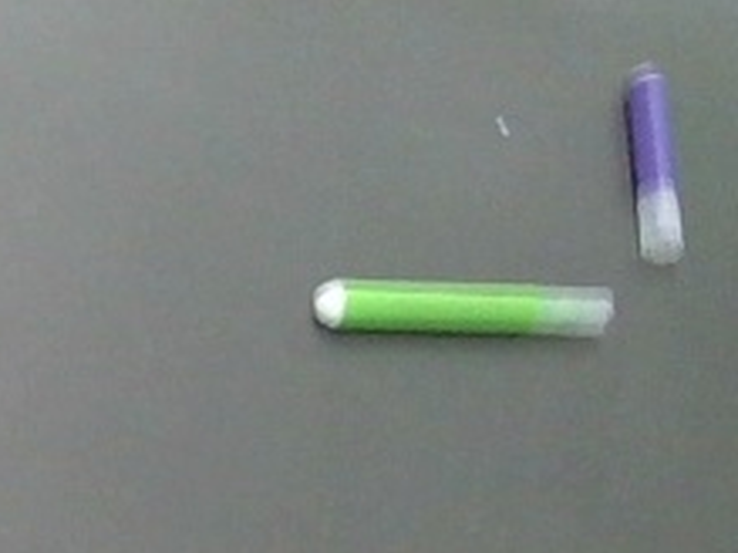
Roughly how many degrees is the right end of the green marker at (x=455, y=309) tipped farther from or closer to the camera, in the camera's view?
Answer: farther from the camera by 41 degrees
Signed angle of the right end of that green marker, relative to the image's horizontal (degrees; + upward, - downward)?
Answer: -1
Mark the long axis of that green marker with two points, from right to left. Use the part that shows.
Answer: (x=612, y=312) and (x=313, y=306)
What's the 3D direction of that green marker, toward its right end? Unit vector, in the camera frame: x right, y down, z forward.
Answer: [0.79, 0.06, 0.61]
